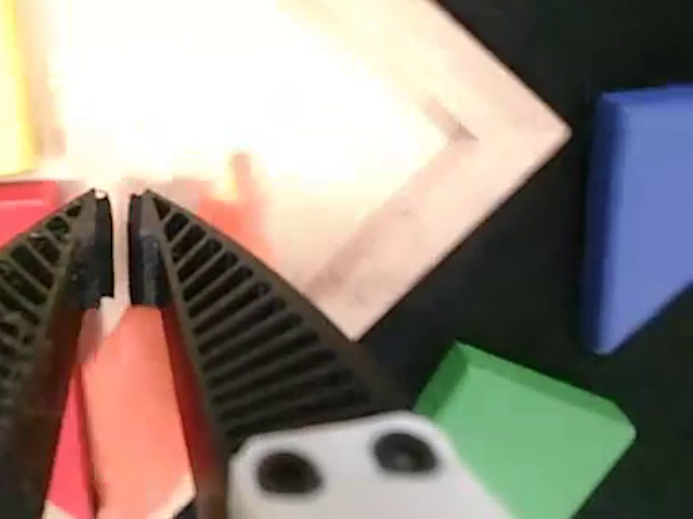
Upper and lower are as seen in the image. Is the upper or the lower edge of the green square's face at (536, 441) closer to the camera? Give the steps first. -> Normal (right, down, forward): x=0.17, y=0.46, z=-0.87
Result: the upper edge
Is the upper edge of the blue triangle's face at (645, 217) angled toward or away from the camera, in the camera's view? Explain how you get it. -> Normal (right, down, forward): x=0.26, y=0.47, z=-0.84
Result: toward the camera
